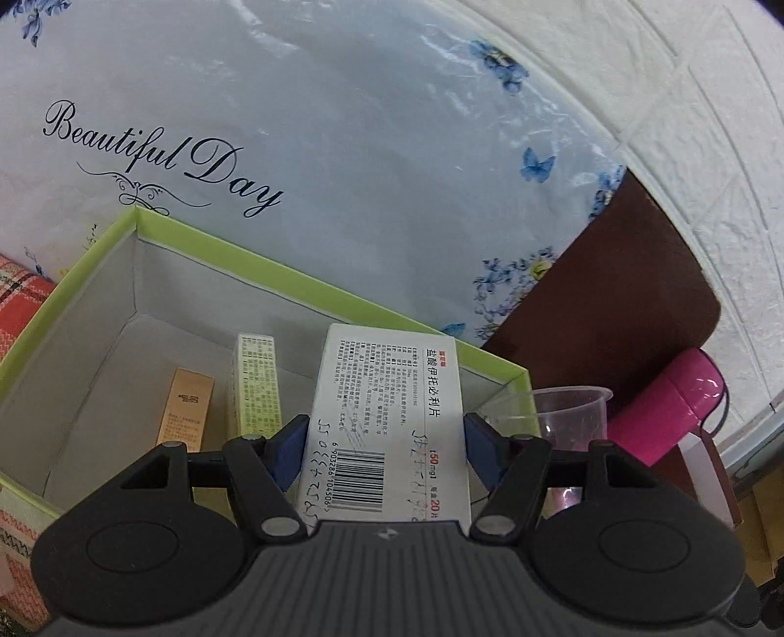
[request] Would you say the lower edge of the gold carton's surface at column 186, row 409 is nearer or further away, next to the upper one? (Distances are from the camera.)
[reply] Nearer.
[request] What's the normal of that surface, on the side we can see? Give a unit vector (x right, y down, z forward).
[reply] x=0.42, y=-0.64, z=-0.65
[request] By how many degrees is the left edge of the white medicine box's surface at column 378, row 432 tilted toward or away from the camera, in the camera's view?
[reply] 8° toward.
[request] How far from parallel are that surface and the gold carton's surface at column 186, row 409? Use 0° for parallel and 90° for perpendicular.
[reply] 16°.
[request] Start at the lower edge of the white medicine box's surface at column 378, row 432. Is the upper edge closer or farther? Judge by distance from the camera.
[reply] Farther.
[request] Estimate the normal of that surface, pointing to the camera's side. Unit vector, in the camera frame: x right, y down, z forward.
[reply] x=0.15, y=-0.70, z=-0.70
